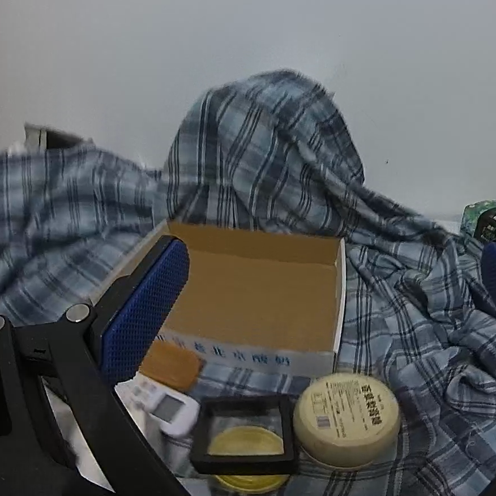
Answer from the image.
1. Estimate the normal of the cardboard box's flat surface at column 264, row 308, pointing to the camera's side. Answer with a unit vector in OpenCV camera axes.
x=-0.07, y=-0.83, z=-0.55
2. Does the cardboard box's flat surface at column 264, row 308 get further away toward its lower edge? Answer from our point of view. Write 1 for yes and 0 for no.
0
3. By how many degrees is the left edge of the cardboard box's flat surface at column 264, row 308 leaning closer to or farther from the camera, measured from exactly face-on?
6° farther
